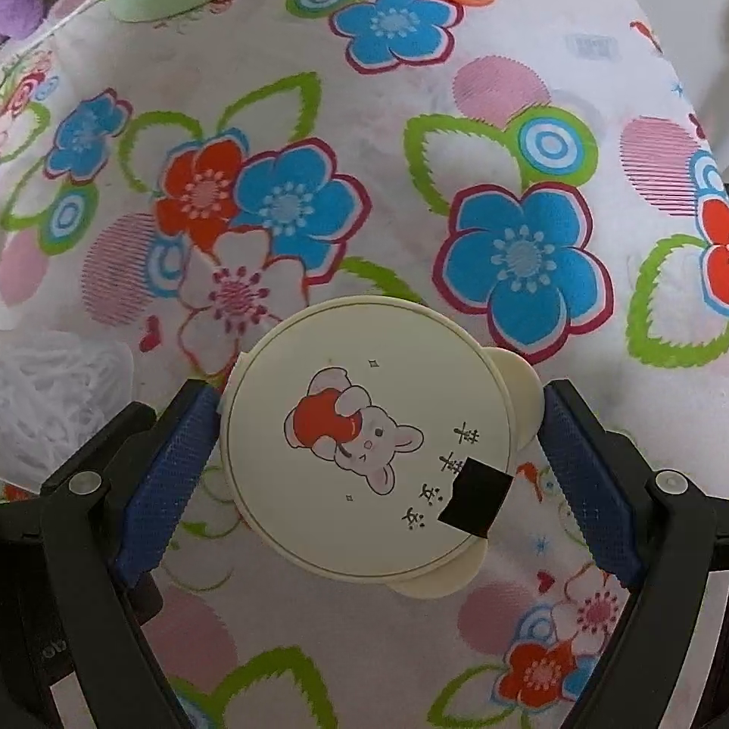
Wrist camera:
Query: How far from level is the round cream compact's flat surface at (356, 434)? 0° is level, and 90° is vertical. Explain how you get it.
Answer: Normal (right, down, forward): x=-0.07, y=-0.11, z=-0.99
Up: x=-0.14, y=-0.18, z=-0.97
Result: 6°
